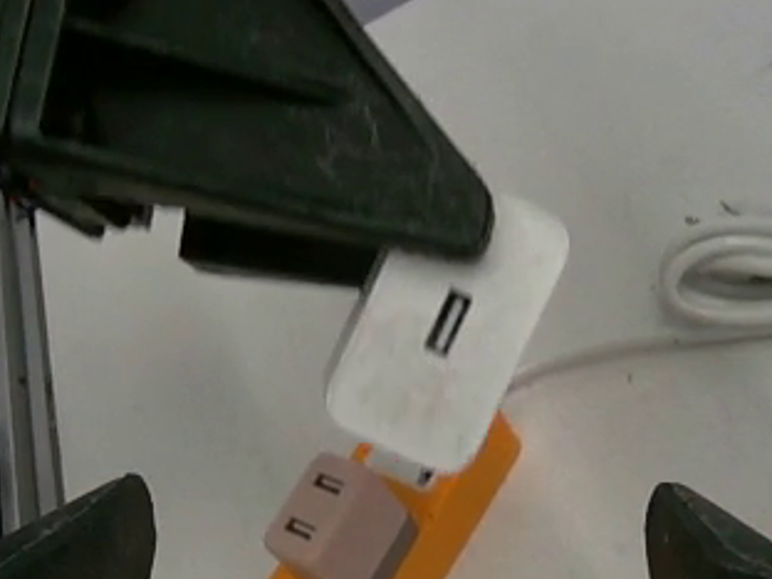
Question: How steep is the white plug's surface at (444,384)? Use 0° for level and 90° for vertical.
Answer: 46°

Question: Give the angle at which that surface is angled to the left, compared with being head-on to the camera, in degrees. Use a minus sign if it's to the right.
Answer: -7

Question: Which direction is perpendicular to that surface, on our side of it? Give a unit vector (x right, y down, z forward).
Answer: (0.06, -0.07, -1.00)

